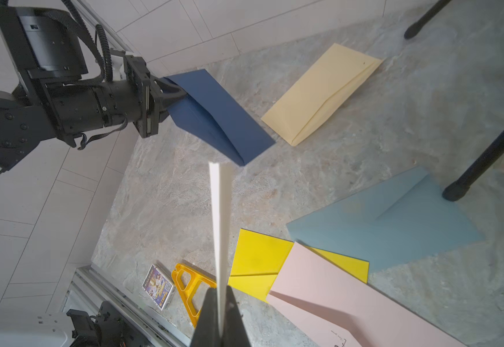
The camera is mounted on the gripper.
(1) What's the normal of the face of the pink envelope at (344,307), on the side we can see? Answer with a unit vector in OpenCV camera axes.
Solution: (-0.33, -0.35, -0.87)
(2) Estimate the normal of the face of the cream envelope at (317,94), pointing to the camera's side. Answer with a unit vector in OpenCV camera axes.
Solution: (-0.36, -0.37, -0.85)
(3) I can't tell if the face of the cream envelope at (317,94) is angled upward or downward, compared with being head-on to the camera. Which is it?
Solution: Up
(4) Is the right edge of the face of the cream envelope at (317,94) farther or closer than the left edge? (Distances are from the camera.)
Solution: Closer
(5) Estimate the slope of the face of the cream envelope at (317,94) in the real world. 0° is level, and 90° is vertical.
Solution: 0 degrees
